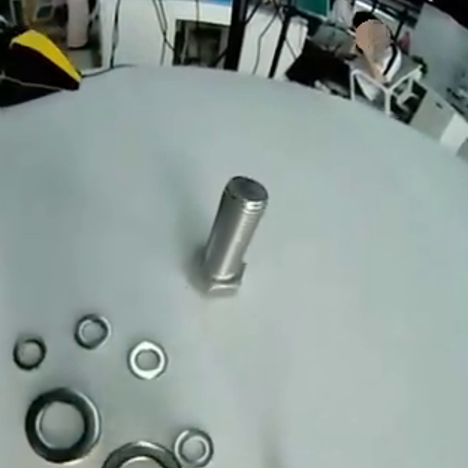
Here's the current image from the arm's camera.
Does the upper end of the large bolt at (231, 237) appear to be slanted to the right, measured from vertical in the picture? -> yes
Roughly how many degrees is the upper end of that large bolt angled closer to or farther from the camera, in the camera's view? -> 43 degrees closer to the camera
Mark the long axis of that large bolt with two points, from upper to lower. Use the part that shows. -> (250, 179) and (211, 295)
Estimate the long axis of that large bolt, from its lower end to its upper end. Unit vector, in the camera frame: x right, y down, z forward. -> x=0.26, y=-0.72, z=-0.65
